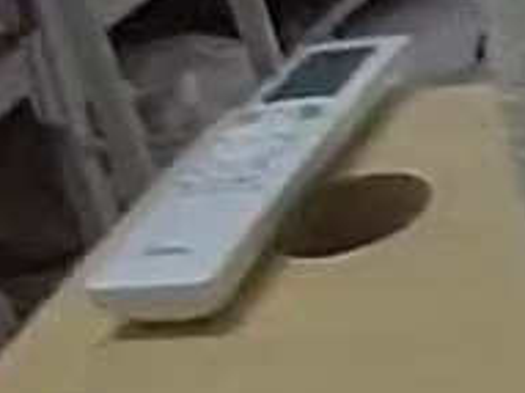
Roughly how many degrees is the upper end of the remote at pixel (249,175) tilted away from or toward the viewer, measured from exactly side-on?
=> Away from the viewer by 52°
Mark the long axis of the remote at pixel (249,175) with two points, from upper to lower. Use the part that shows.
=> (397,26) and (108,329)
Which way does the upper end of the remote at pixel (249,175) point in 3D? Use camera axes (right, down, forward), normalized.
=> (0.45, -0.44, 0.77)
